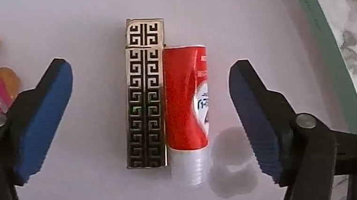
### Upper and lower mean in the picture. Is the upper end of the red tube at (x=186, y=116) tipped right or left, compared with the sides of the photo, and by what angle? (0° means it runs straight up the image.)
2 deg left

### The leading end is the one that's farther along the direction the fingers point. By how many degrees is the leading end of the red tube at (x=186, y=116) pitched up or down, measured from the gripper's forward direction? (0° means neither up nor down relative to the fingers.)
61 deg up

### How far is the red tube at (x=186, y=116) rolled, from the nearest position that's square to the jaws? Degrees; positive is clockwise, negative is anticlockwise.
-3

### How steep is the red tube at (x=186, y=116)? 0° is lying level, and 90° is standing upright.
10 deg

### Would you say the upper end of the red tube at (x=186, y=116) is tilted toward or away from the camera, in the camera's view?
toward

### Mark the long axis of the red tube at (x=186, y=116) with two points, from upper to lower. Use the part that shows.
(x=184, y=46) and (x=188, y=185)

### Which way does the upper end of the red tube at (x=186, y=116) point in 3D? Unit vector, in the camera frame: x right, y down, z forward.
(-0.04, -0.99, -0.16)

